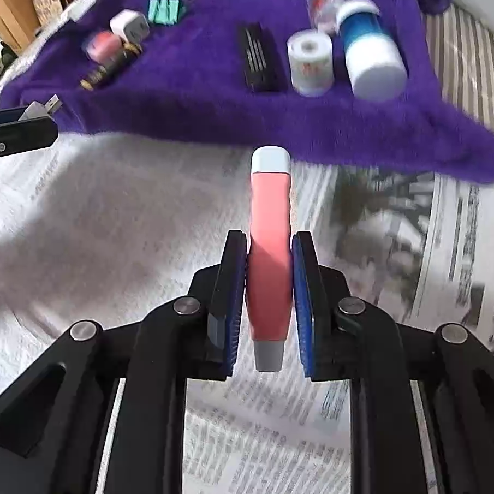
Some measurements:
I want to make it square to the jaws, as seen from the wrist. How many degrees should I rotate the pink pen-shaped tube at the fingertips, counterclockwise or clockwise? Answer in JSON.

{"turn": "counterclockwise", "degrees": 1}

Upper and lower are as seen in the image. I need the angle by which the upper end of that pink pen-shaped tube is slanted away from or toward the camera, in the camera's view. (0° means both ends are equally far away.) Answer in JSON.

{"direction": "away", "degrees": 12}

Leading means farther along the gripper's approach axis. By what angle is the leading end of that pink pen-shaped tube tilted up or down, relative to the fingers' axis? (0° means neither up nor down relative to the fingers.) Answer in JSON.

{"direction": "up", "degrees": 47}

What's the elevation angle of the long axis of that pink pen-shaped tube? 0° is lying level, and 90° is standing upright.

6 deg

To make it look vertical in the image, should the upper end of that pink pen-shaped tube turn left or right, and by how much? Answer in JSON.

{"turn": "left", "degrees": 1}

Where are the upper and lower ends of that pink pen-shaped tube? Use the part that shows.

<270, 147> and <267, 372>

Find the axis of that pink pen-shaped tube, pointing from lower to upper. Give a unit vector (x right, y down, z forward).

x=0.03, y=-0.97, z=0.22

